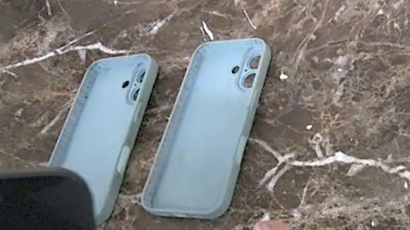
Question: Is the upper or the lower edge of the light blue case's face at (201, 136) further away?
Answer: Upper

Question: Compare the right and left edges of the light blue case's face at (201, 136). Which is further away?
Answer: Left

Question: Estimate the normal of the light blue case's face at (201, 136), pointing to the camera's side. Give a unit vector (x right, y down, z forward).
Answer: x=-0.56, y=-0.51, z=-0.65

